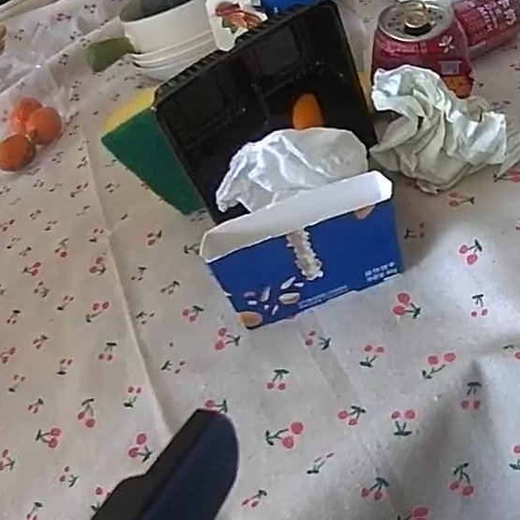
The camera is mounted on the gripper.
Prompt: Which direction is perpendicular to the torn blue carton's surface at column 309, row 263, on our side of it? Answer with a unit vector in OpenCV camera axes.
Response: (0.17, 0.68, -0.71)

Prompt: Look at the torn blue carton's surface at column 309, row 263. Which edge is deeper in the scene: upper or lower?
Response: lower

